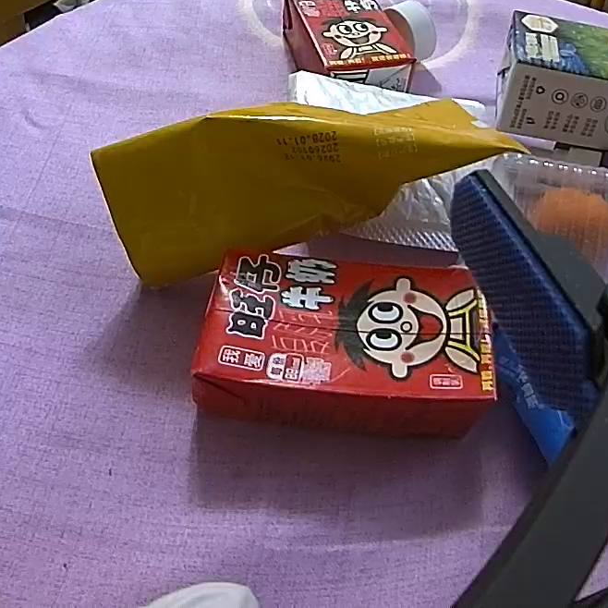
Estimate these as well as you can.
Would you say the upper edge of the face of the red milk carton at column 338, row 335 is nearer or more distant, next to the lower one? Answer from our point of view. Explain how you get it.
Normal (right, down, forward): (0.08, -0.50, -0.86)
Result: More distant
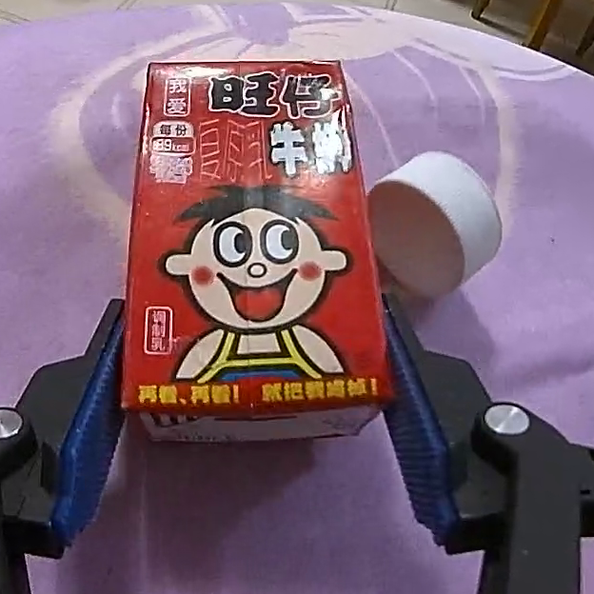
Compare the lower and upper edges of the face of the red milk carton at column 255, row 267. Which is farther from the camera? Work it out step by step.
Normal (right, down, forward): (0.08, -0.40, -0.91)
Result: Upper
